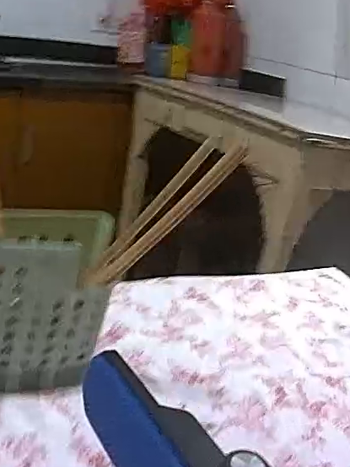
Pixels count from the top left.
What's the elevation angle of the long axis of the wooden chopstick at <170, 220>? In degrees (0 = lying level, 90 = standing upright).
54°
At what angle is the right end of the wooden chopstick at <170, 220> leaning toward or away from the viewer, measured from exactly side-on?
7° toward
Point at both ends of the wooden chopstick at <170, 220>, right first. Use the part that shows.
<246, 144> and <89, 292>
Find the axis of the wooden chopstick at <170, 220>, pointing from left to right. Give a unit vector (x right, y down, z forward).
x=0.75, y=-0.65, z=-0.12
